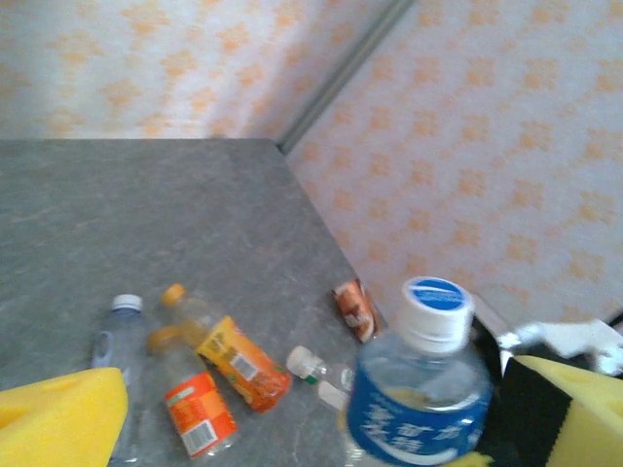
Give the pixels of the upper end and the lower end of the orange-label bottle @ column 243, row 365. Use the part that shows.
column 210, row 330 and column 278, row 401
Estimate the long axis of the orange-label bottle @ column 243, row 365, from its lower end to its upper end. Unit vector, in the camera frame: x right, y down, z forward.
(-0.68, -0.73, -0.02)
